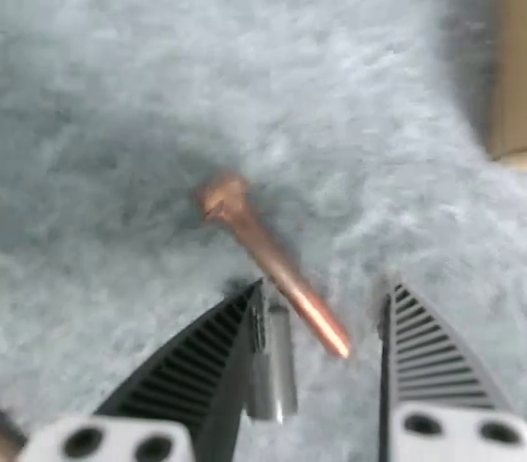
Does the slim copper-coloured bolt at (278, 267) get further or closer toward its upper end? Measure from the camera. closer
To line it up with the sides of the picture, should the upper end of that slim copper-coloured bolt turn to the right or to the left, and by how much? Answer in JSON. {"turn": "right", "degrees": 39}
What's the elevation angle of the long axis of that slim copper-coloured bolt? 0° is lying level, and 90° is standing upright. 4 degrees
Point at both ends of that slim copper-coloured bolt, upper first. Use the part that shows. (209, 181) and (349, 354)
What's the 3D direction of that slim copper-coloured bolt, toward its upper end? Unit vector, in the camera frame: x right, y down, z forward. [-0.62, -0.77, -0.13]
